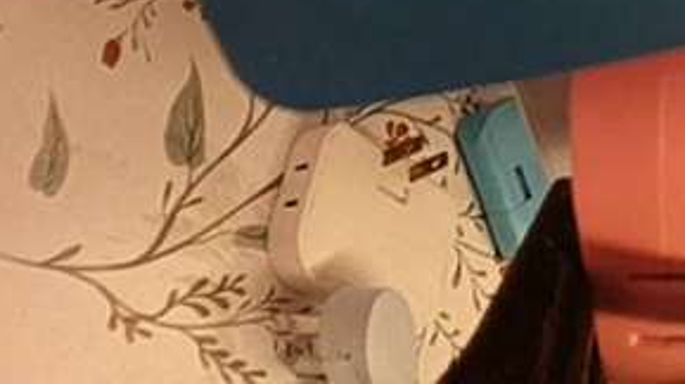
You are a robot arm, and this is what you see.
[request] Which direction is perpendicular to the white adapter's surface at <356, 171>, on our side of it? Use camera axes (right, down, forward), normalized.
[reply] [0.71, 0.05, -0.71]
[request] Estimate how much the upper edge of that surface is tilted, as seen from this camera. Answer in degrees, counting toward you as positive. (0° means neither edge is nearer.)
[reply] 3
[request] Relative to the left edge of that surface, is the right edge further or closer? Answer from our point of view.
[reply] further
